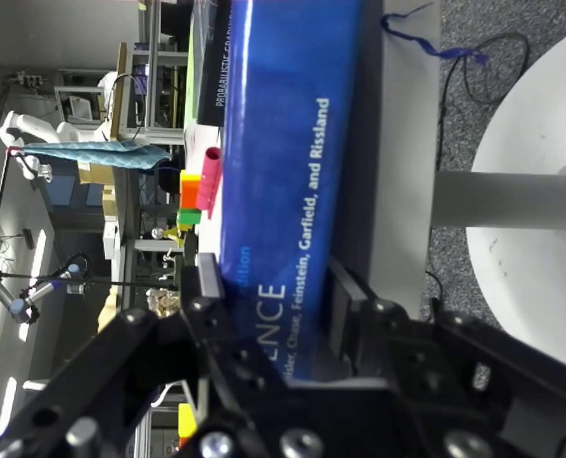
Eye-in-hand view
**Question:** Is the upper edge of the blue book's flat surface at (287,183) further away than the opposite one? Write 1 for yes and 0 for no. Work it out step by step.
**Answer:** Normal (right, down, forward): x=0.19, y=0.28, z=-0.94
Result: 0

